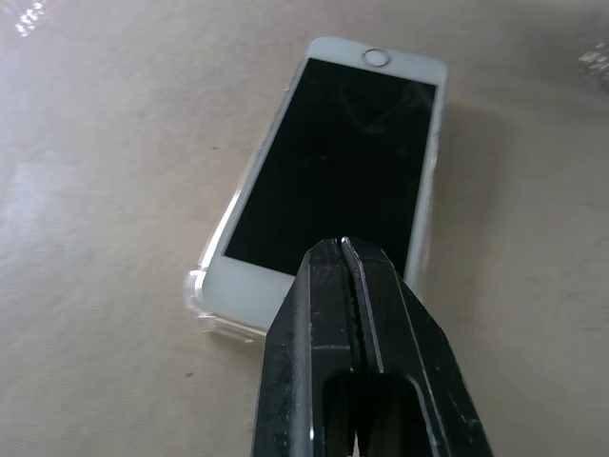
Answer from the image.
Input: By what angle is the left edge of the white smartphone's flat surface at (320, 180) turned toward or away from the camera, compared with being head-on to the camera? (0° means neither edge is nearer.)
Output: 4 deg toward the camera
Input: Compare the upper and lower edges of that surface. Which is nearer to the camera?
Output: the lower edge
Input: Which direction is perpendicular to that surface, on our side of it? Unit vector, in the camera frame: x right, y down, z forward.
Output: x=0.02, y=-0.46, z=-0.89
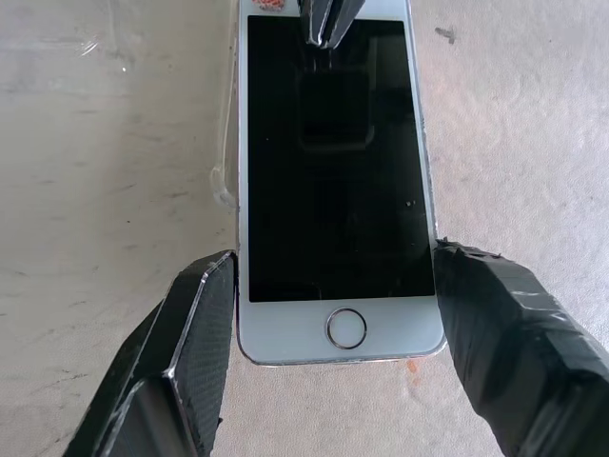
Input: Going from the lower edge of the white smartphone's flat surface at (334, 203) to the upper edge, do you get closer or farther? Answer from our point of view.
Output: farther
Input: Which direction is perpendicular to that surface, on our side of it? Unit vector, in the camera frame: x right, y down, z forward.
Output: x=0.05, y=-0.21, z=-0.98
